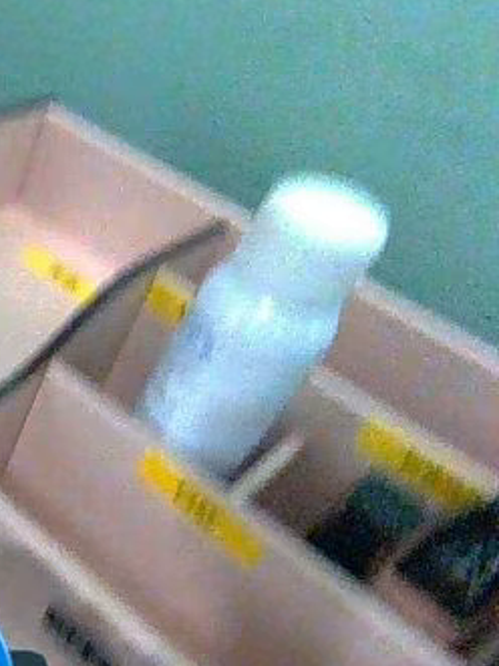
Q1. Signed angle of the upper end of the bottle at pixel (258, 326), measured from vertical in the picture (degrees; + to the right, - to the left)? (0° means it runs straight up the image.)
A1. 33

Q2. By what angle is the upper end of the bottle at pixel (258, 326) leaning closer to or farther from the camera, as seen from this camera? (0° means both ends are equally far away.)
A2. 25 deg closer

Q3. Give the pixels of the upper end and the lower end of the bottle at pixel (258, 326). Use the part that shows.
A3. (351, 182) and (176, 453)

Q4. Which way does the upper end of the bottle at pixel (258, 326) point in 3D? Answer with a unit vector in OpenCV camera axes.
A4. x=0.44, y=-0.79, z=-0.42

